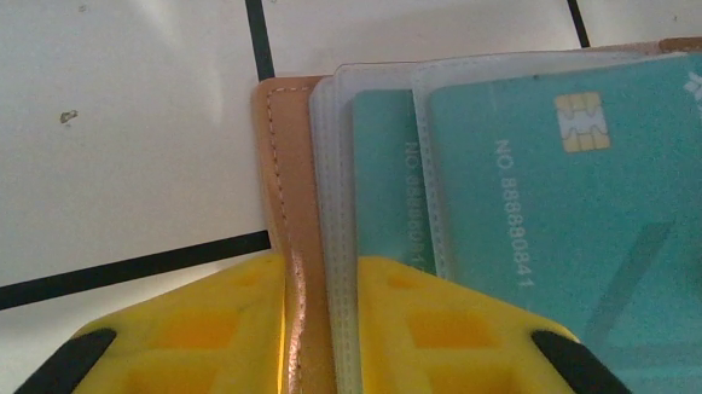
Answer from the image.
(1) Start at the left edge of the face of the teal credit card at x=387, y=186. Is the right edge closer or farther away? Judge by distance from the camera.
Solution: Farther away.
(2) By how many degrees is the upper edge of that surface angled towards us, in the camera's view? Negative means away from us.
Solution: -6
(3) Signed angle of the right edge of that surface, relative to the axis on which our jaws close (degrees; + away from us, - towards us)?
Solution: 4
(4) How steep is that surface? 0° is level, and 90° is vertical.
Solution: 15°.
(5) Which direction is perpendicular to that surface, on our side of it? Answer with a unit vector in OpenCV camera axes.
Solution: [0.14, -0.09, -0.99]
